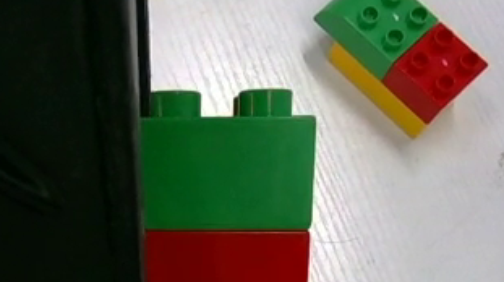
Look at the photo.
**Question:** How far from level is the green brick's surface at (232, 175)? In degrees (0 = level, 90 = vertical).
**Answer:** 20°

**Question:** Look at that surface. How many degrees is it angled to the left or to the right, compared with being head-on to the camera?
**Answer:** To the right by 4°

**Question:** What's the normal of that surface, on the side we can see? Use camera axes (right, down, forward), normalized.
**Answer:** (0.09, -0.04, -1.00)

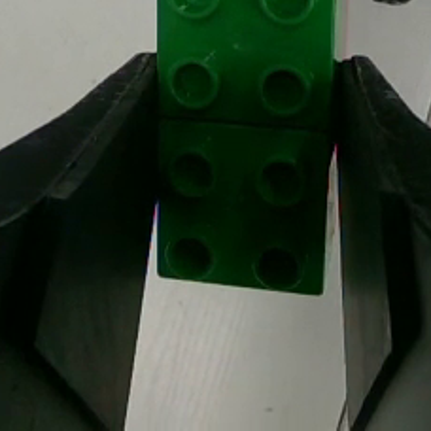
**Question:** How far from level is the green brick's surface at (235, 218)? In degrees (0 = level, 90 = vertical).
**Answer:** 30°

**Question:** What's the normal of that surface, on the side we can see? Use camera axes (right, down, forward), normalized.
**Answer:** (-0.19, 0.26, -0.95)

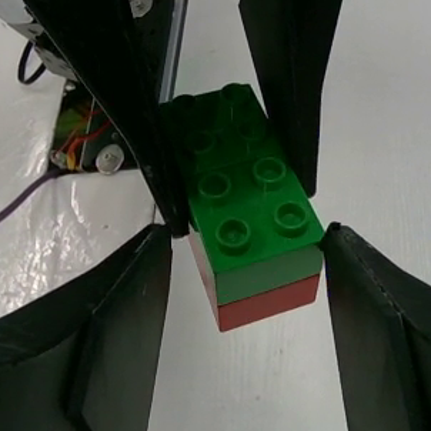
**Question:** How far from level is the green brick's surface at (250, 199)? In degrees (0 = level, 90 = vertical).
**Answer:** 25°

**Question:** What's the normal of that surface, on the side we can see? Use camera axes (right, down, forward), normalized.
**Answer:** (-0.03, -0.53, -0.85)

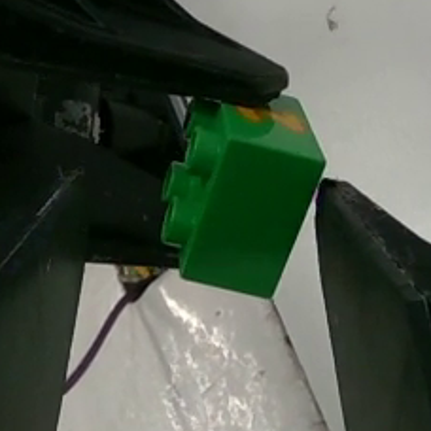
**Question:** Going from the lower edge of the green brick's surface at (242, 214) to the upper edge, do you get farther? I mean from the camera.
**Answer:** Nope

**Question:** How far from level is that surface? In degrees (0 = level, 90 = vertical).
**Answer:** 57°

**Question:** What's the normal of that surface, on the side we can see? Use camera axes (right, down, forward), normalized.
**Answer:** (0.04, 0.50, -0.86)

